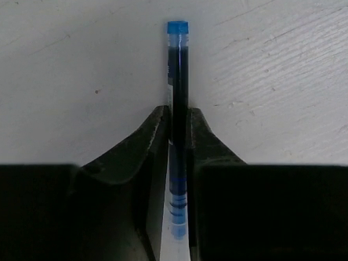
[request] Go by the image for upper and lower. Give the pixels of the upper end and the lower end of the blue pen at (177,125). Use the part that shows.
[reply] (177,21) and (178,238)
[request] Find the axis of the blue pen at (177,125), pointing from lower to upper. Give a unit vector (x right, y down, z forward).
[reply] x=-0.01, y=-0.93, z=-0.38
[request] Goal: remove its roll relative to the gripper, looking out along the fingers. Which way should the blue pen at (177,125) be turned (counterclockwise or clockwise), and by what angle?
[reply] Turn it counterclockwise by 1°.
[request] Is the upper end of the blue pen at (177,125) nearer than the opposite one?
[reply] Yes.
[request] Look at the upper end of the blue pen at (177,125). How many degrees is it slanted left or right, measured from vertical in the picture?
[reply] 0°.
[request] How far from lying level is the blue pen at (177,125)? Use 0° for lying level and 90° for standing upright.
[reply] 2°.
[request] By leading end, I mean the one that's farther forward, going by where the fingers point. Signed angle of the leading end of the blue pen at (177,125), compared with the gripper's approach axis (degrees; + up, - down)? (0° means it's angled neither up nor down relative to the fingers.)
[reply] 52
